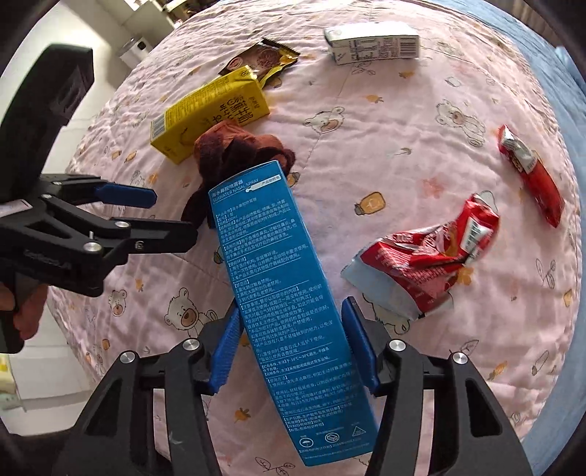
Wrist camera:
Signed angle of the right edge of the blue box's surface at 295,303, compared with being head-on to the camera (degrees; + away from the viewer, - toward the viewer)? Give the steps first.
Normal (right, down, forward): [-0.17, -0.23, -0.96]
Result: -9

